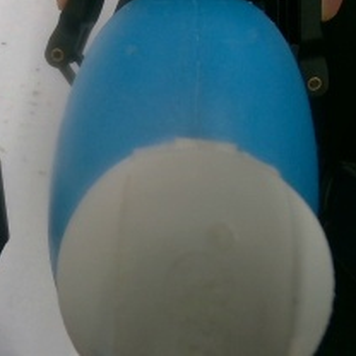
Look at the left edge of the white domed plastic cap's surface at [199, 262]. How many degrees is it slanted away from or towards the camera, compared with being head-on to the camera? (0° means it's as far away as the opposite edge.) 7° towards the camera
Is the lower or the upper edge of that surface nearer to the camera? the upper edge
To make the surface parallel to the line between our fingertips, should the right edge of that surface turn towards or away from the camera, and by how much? turn it 3° away from the camera
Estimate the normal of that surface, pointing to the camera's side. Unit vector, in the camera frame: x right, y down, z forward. [0.07, 0.13, -0.99]
